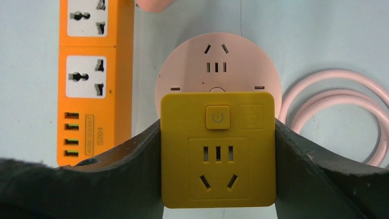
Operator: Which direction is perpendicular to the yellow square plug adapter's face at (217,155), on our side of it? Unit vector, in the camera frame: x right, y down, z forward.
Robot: (-0.11, -0.03, -0.99)
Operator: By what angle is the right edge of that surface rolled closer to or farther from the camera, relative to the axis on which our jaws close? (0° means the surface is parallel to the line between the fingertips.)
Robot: 0°.
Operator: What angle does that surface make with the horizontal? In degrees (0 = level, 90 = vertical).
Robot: 7°.
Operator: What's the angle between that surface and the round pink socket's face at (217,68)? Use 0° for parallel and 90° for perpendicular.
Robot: 5°.
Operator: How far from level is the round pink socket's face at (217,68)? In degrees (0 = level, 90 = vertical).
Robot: 4°.
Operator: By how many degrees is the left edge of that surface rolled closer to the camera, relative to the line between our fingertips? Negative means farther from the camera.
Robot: -4
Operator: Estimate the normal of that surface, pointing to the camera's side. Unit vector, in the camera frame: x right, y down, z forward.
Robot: (-0.18, 0.01, -0.98)
